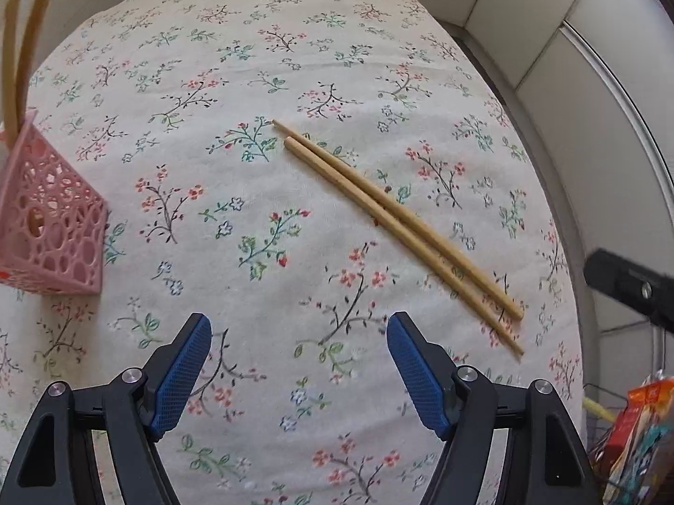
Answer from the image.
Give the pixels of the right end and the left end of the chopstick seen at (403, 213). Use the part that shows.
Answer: (521, 319) and (272, 121)
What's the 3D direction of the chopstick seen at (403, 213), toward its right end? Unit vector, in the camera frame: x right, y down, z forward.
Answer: (0.79, 0.61, -0.03)
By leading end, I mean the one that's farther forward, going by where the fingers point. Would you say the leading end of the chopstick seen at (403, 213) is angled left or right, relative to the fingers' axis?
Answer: left
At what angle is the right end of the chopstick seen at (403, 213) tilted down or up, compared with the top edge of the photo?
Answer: 38 degrees down
